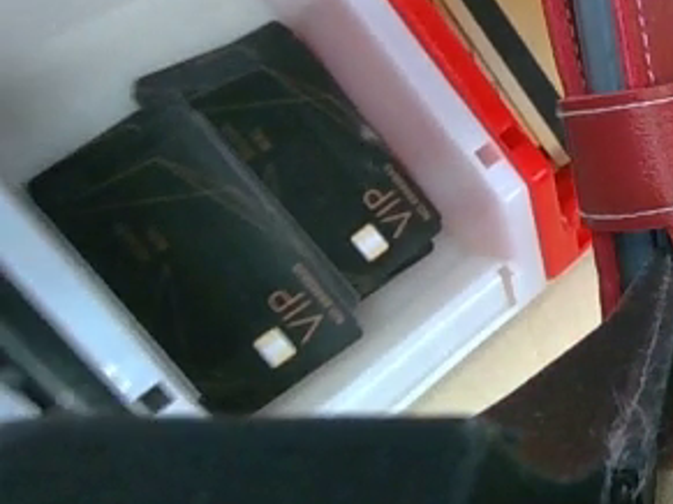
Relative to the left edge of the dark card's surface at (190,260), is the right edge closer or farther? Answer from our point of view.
closer
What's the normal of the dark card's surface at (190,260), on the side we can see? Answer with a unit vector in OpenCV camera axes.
x=-0.14, y=-0.02, z=-0.99
